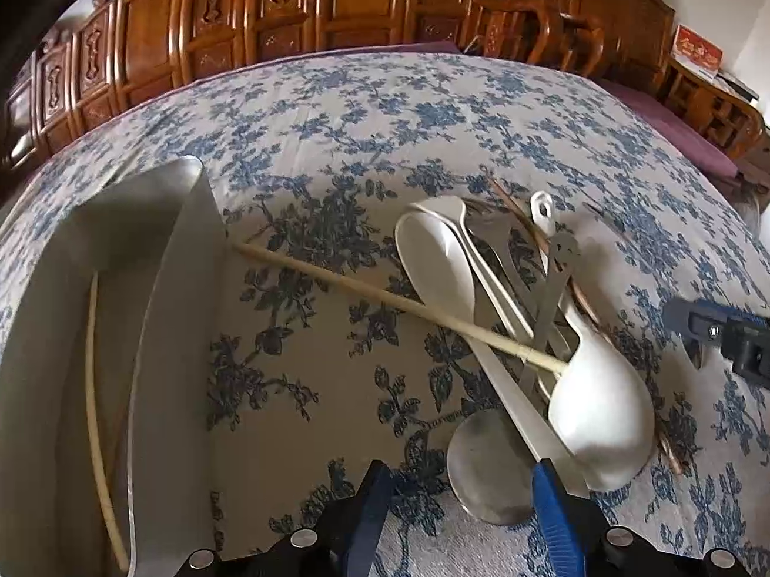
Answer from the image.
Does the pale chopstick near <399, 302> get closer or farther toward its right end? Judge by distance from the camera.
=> closer
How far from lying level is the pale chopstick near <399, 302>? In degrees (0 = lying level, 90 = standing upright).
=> 4°
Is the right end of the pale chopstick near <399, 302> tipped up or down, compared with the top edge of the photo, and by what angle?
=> 21° down
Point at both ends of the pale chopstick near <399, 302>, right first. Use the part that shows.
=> <565, 369> and <232, 244>
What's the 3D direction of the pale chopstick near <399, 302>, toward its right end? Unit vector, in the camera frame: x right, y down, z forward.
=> (0.87, 0.32, -0.38)
